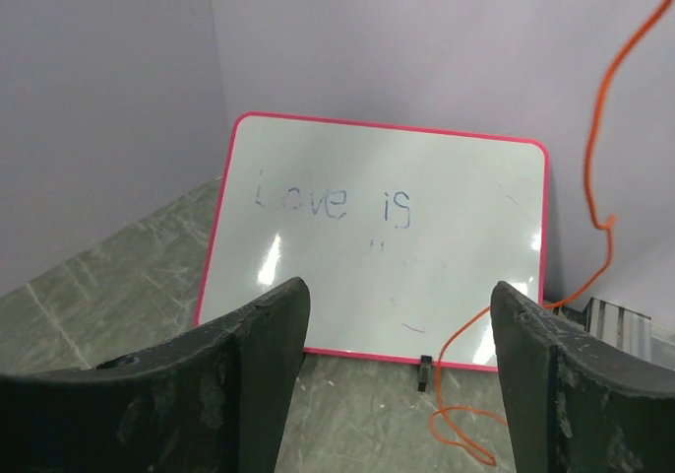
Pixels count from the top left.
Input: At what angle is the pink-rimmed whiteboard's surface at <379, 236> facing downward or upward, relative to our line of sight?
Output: 11 degrees upward
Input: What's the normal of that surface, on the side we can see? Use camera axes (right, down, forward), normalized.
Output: x=-0.17, y=-0.20, z=-0.97
